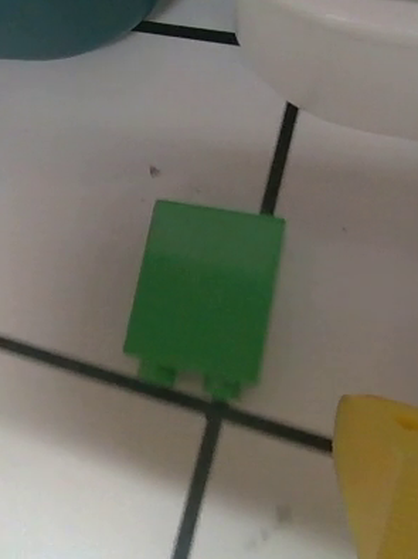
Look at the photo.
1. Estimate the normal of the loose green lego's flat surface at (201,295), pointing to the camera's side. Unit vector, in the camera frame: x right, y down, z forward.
x=-0.11, y=-0.16, z=-0.98
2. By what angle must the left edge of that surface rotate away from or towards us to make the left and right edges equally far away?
Turn it 7° towards us
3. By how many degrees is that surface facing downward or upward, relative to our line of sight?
8° upward
